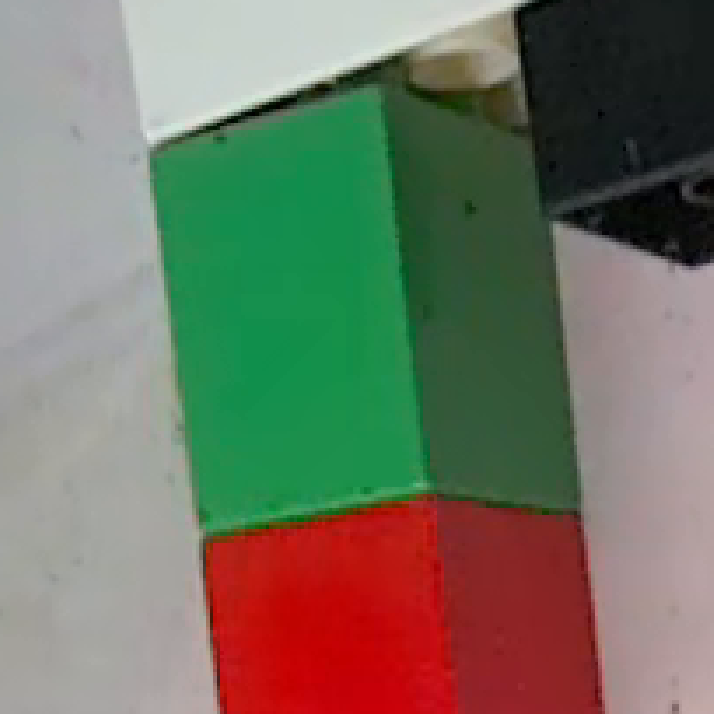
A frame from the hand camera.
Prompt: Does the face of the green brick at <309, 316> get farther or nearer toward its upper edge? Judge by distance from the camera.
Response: farther

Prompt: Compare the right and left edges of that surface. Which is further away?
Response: the left edge

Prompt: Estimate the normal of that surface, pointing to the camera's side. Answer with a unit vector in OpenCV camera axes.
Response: x=-0.55, y=-0.11, z=-0.83

